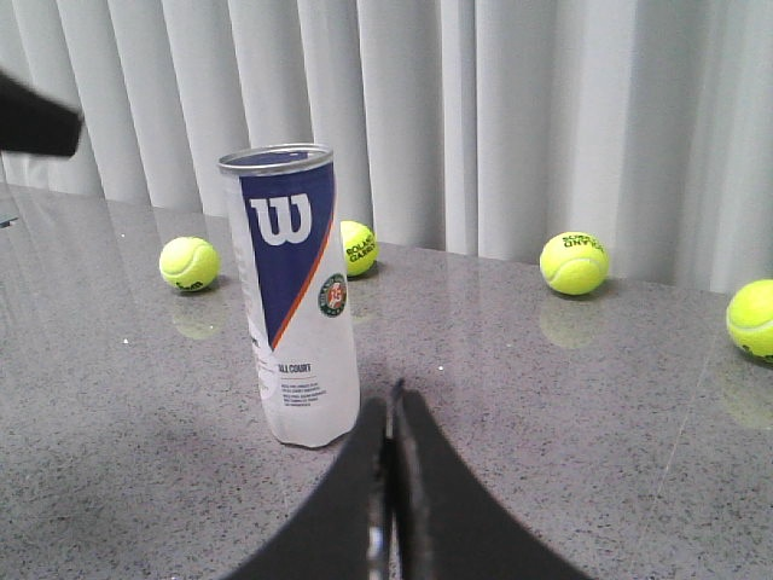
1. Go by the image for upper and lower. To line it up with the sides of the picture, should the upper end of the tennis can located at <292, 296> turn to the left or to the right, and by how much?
Turn it 9 degrees to the right
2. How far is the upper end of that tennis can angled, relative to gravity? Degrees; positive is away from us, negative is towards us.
-3
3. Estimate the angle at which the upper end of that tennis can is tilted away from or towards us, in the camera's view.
29 degrees towards us
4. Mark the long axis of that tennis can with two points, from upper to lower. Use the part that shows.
<268, 146> and <316, 447>
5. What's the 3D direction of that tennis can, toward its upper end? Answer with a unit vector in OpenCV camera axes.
[-0.07, -0.89, -0.46]
